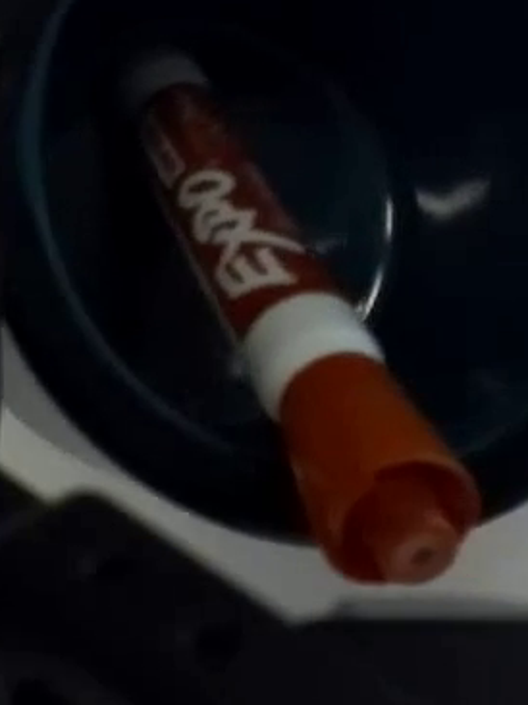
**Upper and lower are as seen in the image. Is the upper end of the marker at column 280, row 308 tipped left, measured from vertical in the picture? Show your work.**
Ends: upper column 138, row 58; lower column 434, row 576
Result: Yes.

